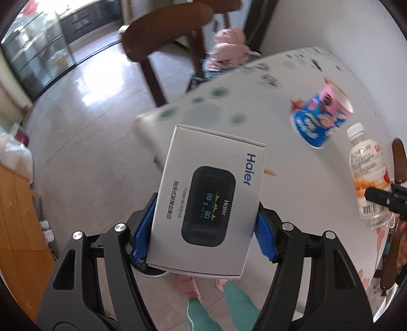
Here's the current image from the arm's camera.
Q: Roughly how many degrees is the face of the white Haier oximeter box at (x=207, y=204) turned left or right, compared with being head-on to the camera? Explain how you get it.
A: Normal (right, down, forward): x=0.11, y=-0.19, z=-0.98
Result: Right by 8 degrees
